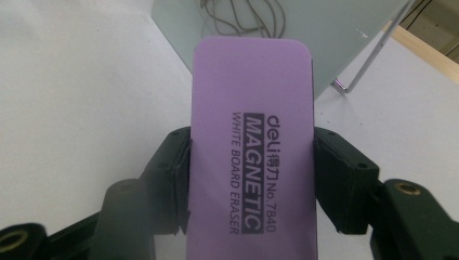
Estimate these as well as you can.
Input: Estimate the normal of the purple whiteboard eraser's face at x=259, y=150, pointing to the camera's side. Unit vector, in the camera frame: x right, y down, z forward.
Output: [0.02, -0.11, -0.99]
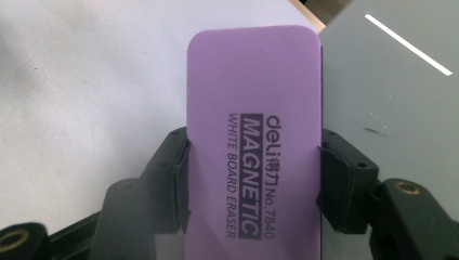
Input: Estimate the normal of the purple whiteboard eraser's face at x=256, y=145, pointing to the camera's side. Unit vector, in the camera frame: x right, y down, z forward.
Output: [-0.12, -0.04, -0.99]
